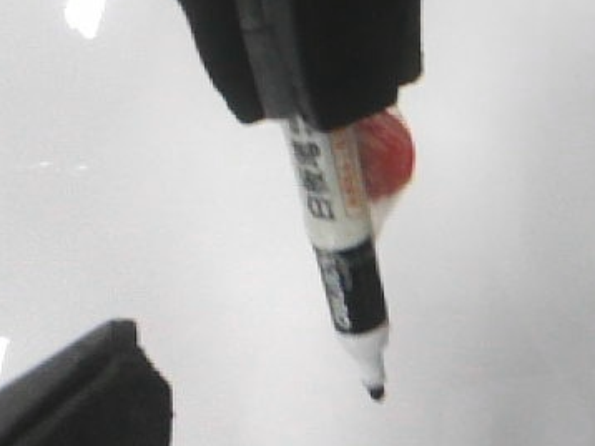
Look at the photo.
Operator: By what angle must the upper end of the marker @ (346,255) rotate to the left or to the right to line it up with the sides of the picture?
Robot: Turn it 12° to the right
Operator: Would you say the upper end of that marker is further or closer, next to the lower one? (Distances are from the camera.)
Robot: Closer
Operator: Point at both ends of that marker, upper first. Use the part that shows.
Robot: (316,112) and (376,401)
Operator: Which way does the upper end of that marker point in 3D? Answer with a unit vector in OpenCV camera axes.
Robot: [-0.20, -0.79, -0.58]
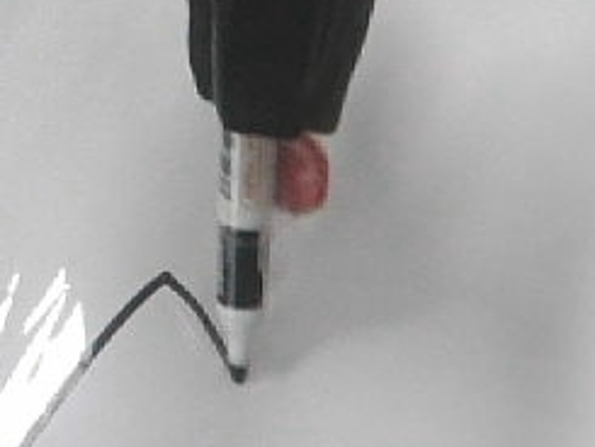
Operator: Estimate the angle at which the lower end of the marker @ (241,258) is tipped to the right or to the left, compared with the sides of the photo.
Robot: 3° to the left
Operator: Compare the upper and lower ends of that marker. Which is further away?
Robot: The lower end
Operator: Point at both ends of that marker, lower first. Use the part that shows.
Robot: (234,382) and (248,134)
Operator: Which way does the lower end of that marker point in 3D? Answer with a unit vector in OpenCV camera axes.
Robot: [-0.07, 0.82, 0.57]
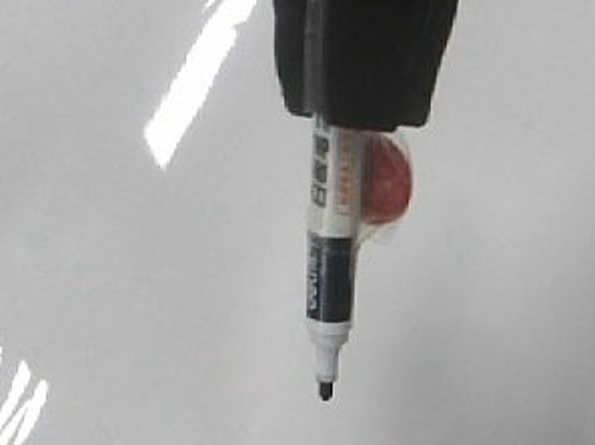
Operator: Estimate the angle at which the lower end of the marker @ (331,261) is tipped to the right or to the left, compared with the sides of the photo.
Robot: 3° to the left
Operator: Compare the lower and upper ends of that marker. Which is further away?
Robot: The lower end
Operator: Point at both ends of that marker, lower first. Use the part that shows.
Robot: (324,399) and (337,119)
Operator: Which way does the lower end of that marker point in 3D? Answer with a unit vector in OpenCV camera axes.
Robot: [-0.04, 0.92, 0.39]
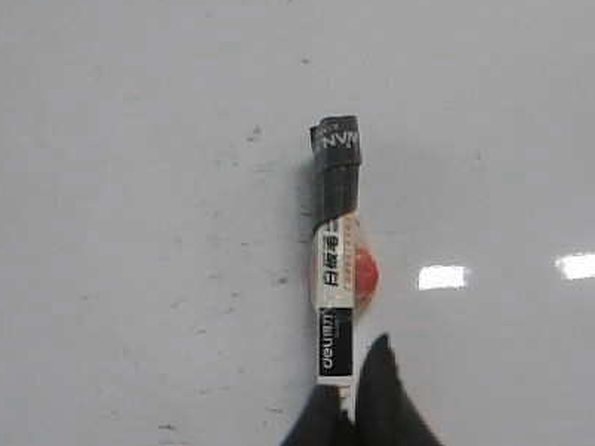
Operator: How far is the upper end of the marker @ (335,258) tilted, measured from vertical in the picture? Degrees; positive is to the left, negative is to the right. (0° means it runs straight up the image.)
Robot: 0
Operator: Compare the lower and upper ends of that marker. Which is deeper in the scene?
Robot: The upper end
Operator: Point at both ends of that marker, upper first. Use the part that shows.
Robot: (336,116) and (334,399)
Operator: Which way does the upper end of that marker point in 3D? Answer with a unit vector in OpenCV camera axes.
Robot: [0.02, -0.98, 0.20]
